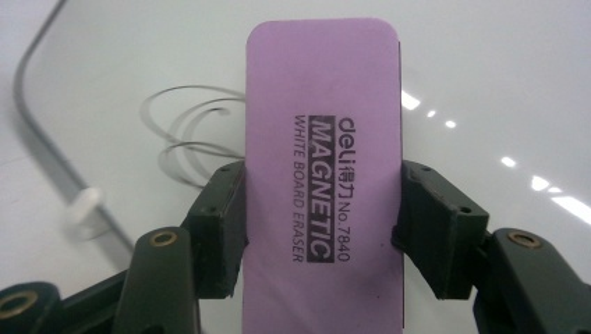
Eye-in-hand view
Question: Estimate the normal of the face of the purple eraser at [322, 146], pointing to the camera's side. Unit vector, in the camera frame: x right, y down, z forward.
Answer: (-0.04, 0.05, -1.00)

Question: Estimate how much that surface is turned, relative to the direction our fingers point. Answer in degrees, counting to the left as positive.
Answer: 3

